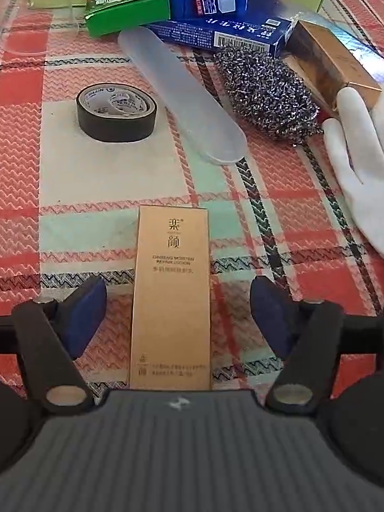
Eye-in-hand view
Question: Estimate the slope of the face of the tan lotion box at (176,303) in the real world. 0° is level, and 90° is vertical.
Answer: 5 deg.

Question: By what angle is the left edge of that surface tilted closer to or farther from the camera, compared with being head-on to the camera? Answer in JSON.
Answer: {"direction": "closer", "degrees": 5}

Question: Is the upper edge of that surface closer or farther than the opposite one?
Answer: Farther.

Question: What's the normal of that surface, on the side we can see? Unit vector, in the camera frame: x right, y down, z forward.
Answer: [0.13, -0.36, -0.92]

